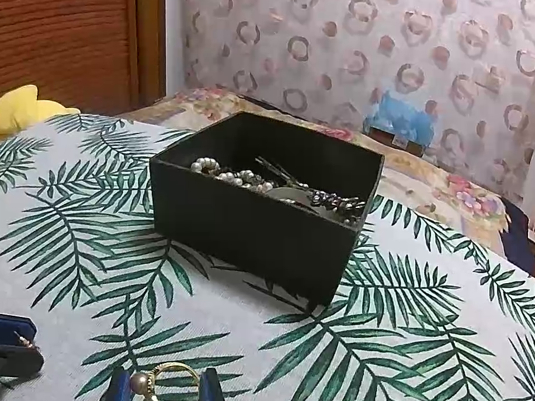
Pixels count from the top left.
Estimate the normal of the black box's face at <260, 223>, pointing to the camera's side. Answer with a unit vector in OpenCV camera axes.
(-0.40, 0.43, -0.81)
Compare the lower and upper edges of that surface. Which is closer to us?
Upper
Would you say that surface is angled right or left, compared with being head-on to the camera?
Left
